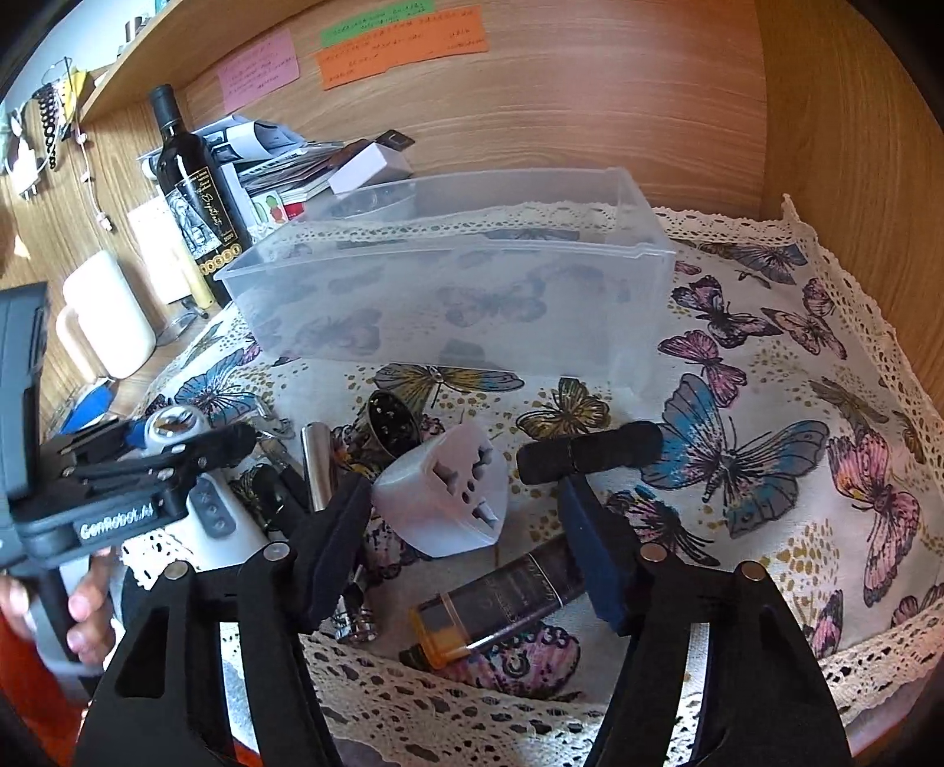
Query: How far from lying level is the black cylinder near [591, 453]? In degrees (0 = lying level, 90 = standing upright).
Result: 7°
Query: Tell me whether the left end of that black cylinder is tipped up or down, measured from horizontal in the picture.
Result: down
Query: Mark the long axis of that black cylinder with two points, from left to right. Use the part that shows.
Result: [517, 466] and [664, 438]
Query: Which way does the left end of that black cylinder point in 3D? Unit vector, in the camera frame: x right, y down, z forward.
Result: [-0.97, 0.19, 0.18]
